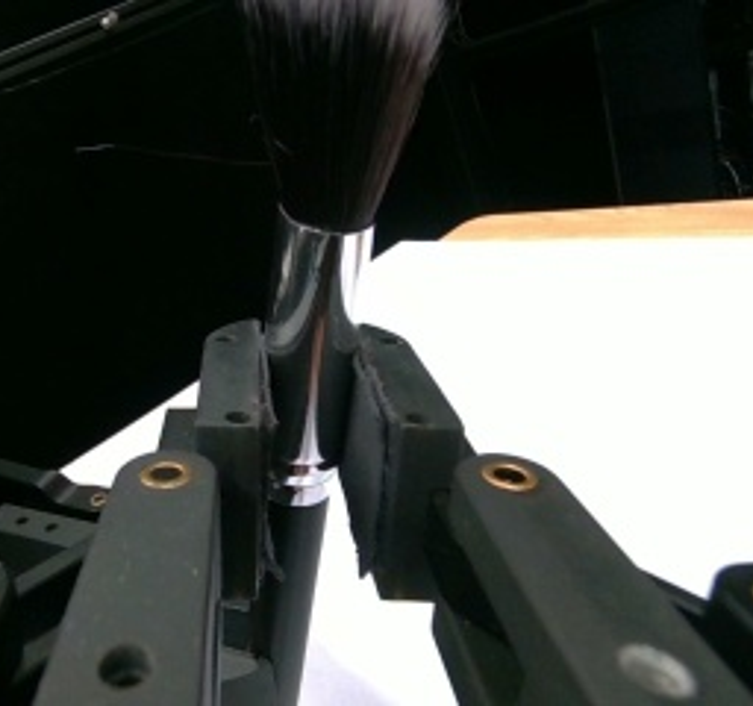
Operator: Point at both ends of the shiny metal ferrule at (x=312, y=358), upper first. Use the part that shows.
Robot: (x=323, y=212) and (x=301, y=503)
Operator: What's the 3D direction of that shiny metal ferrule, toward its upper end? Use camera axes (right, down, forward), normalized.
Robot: (0.10, -0.93, -0.35)
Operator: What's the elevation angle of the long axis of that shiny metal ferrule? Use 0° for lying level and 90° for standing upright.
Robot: 64°
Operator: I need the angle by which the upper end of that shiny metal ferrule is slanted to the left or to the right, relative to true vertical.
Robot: 26° right
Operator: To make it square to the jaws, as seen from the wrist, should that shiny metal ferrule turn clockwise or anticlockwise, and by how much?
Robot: Turn it 1° anticlockwise
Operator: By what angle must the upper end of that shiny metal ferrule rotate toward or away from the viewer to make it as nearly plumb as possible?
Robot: Turn it 1° away from the viewer
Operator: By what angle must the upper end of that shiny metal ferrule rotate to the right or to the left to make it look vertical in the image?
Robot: Turn it 4° left
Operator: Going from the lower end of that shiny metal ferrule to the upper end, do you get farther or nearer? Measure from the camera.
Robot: Nearer
